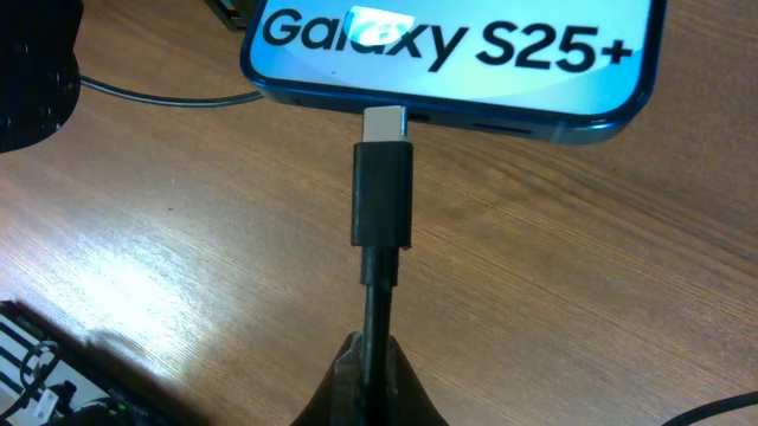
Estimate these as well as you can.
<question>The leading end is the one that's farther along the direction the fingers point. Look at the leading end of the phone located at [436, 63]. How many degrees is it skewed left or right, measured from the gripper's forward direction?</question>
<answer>74° left.</answer>
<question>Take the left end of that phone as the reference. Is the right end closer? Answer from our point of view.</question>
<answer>Yes.</answer>
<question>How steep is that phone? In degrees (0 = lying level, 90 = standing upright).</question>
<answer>0°.</answer>
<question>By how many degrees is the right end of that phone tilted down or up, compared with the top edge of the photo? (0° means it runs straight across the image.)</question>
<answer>4° down.</answer>
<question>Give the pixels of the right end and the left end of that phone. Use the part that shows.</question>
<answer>[656, 78] and [241, 51]</answer>
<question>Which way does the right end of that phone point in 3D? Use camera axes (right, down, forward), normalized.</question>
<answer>x=0.96, y=0.15, z=-0.22</answer>
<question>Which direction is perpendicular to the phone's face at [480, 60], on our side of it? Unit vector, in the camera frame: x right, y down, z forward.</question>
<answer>x=-0.20, y=-0.19, z=-0.96</answer>
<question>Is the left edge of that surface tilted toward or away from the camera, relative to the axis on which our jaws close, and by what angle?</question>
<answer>12° away.</answer>
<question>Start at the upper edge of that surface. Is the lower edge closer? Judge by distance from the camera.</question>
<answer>Yes.</answer>
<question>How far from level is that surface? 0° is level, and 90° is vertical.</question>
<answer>3°.</answer>
